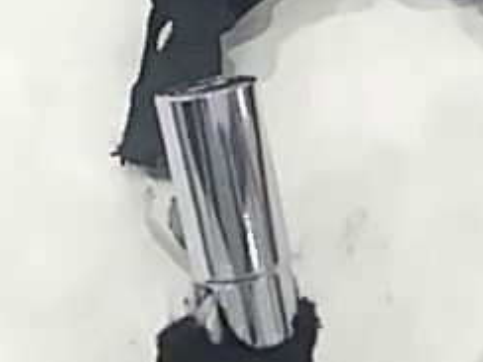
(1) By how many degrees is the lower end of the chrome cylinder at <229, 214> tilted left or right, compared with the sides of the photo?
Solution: 11° right
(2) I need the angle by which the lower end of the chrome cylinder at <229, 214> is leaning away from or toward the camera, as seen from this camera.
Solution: 9° away from the camera
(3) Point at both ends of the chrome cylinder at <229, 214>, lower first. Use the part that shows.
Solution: <255, 348> and <203, 82>
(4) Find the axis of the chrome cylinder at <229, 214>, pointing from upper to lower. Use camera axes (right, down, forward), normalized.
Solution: [0.19, 0.97, 0.12]
